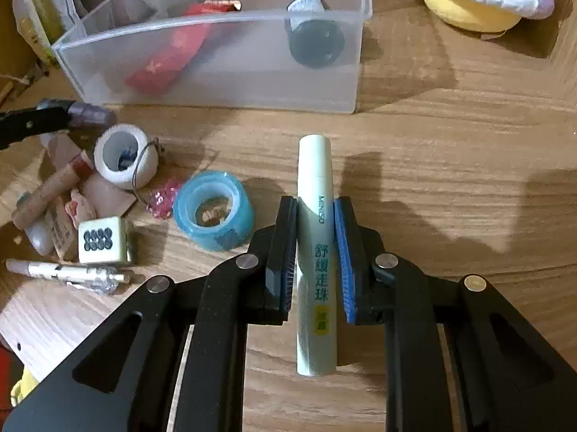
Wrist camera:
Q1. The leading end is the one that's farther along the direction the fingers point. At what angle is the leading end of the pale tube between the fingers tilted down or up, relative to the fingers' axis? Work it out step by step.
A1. Ends: upper (313, 135); lower (318, 376)
Axis, lower to upper (right, down, forward): (0.01, -0.99, 0.16)
Fingers: (0.07, -0.51, 0.86)
Result: up by 50°

